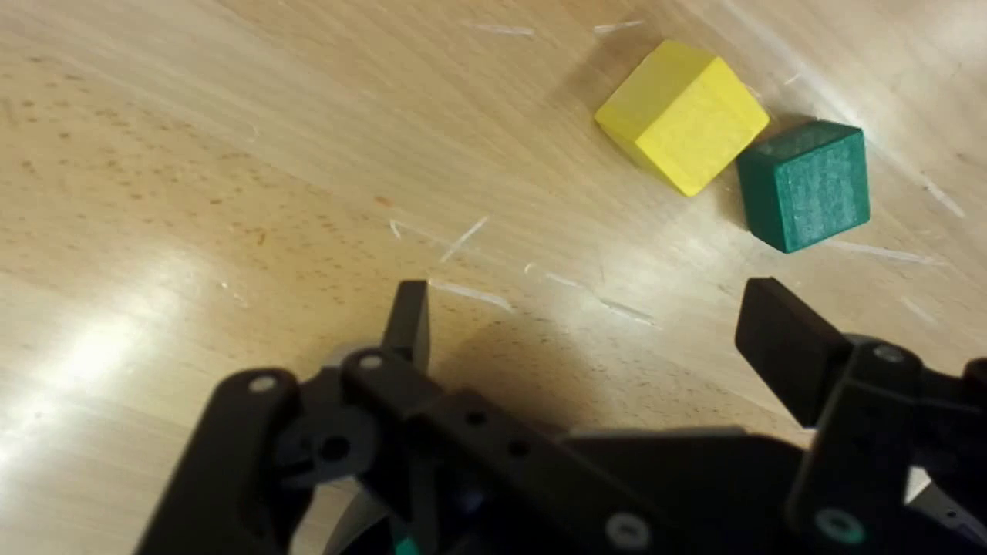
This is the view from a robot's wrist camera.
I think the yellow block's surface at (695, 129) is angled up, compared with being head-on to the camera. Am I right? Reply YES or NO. NO
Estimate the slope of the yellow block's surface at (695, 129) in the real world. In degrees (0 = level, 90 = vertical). 1°
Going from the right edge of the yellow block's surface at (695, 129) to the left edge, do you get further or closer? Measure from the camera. closer
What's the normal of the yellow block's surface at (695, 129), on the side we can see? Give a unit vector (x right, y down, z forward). (0.14, 0.38, -0.92)
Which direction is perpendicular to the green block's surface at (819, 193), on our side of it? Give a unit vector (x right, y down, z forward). (0.13, 0.39, -0.91)
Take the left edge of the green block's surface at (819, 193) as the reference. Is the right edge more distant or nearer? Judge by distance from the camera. more distant
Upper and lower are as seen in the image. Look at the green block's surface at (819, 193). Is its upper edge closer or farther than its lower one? closer
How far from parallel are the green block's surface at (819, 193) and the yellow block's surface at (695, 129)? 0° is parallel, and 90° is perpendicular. 1°
